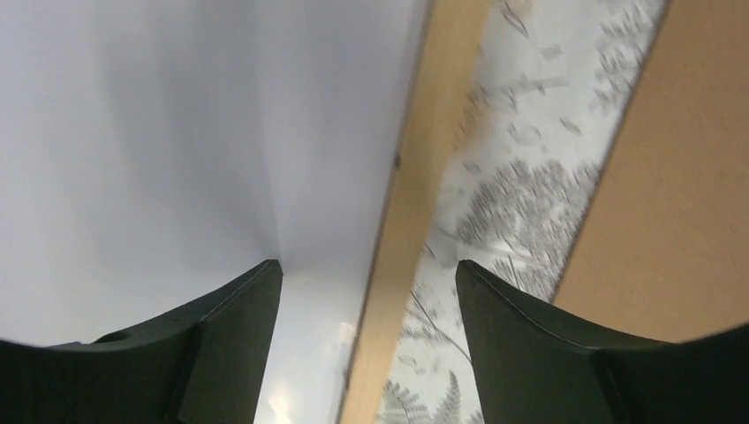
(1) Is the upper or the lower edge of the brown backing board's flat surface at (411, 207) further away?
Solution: The lower edge.
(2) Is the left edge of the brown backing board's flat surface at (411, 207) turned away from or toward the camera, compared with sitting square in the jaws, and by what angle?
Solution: Toward the camera by 2°.
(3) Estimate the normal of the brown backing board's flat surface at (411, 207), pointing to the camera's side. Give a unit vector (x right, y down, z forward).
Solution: (0.02, 0.40, -0.92)
